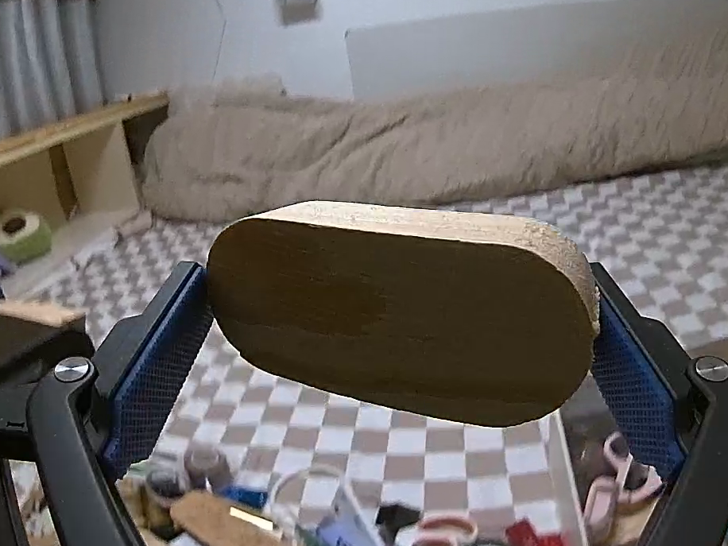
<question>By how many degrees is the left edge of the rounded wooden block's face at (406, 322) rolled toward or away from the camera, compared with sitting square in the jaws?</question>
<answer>18 deg away from the camera.</answer>
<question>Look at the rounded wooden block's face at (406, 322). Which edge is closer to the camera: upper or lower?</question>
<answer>The upper edge.</answer>
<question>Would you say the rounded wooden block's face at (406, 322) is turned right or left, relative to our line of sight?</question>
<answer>Left.</answer>
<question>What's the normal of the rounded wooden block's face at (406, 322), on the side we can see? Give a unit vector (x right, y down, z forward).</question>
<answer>x=-0.36, y=0.42, z=-0.83</answer>
